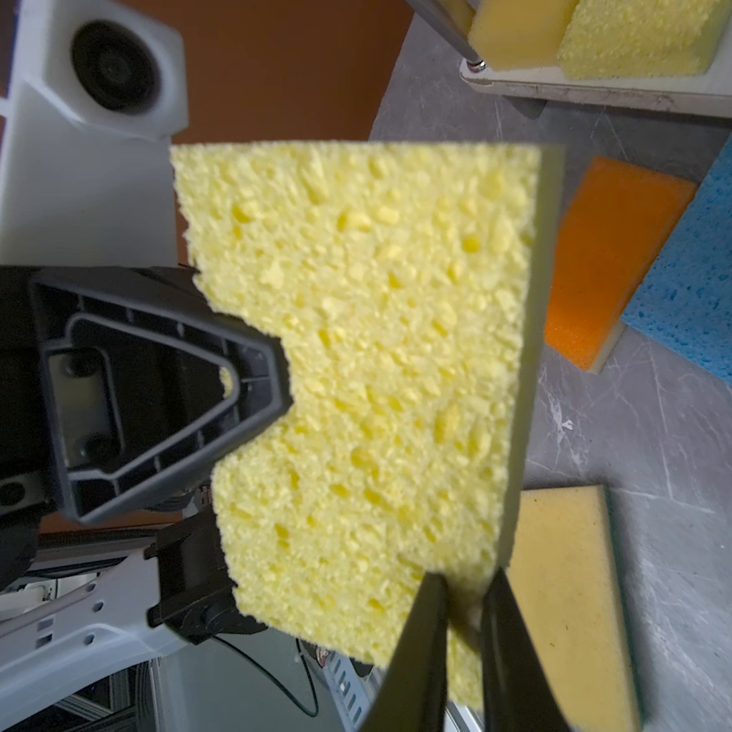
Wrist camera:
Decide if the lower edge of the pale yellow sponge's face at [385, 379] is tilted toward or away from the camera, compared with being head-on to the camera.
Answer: Away.
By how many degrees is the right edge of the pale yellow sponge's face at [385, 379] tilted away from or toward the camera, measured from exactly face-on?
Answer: Toward by 32°.
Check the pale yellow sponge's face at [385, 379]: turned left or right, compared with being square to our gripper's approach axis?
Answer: Left.
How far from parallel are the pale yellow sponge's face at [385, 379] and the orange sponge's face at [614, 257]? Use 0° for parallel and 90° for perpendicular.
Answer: 31°.
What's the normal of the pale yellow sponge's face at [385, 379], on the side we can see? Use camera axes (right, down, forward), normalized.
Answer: [-0.55, 0.29, -0.79]
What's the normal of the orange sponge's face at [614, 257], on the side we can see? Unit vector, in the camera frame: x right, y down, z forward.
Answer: [-0.81, -0.13, -0.58]
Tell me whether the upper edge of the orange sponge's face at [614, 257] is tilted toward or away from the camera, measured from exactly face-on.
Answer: Away.
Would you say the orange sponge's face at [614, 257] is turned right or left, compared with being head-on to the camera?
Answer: Left.
